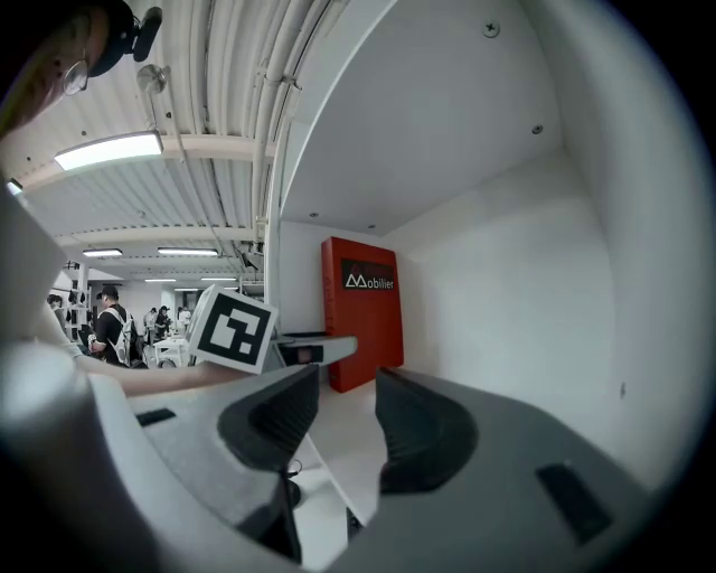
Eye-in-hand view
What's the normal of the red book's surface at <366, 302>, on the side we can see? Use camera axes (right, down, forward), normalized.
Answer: x=0.53, y=-0.14, z=-0.84
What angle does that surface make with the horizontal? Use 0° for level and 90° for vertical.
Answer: 90 deg
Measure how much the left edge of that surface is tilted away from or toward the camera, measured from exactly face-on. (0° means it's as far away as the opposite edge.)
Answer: toward by 35 deg
